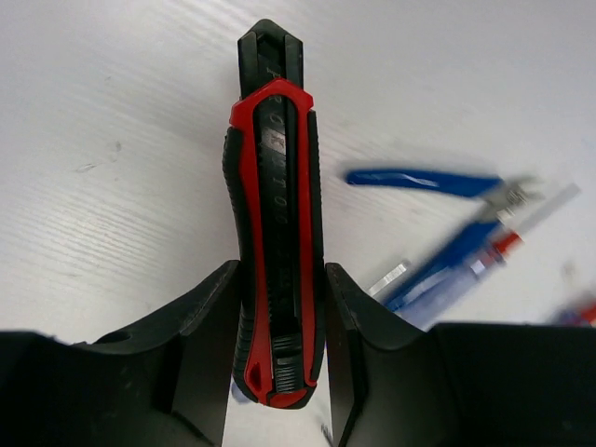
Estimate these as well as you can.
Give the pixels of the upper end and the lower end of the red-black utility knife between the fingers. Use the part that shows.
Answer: (265, 20) and (287, 408)
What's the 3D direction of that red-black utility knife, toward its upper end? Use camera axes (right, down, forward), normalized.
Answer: [-0.04, -0.96, -0.29]
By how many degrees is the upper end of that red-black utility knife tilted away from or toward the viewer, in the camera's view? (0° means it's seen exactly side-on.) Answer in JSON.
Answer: {"direction": "toward", "degrees": 20}
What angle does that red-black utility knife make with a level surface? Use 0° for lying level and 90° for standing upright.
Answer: 4 deg
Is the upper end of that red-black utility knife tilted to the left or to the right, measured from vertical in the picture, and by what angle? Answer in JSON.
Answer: {"direction": "left", "degrees": 3}
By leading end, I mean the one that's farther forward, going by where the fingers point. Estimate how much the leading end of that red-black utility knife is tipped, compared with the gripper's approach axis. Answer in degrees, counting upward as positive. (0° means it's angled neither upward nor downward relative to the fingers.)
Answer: 57
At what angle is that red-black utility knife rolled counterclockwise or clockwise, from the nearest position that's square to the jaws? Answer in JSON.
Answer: {"direction": "CCW", "degrees": 3}
